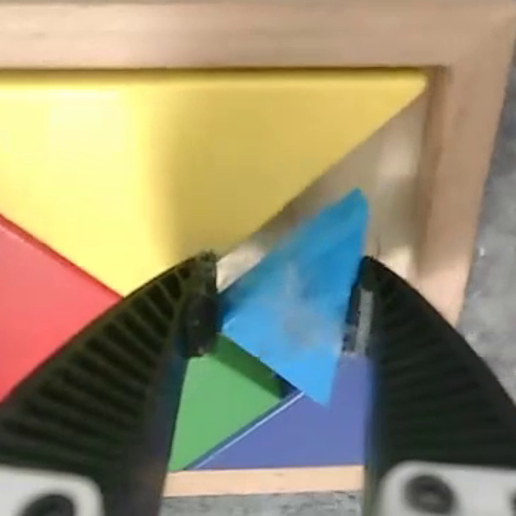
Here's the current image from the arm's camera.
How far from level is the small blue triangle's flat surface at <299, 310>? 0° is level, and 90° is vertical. 19 degrees
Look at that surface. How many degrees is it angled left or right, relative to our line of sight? 0 degrees
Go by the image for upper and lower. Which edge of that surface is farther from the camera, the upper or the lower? lower
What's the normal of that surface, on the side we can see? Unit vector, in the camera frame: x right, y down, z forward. x=-0.07, y=0.32, z=-0.94
